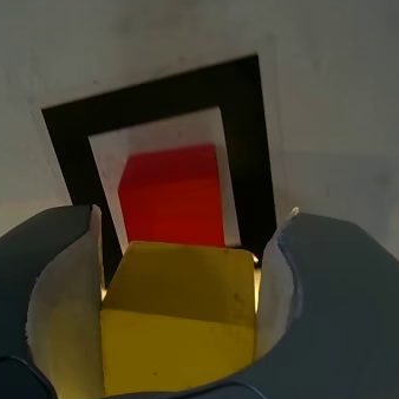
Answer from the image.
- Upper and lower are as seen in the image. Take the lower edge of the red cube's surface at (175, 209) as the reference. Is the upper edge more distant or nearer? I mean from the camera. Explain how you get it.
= Normal (right, down, forward): (0.01, 0.32, -0.95)
Result: Nearer.
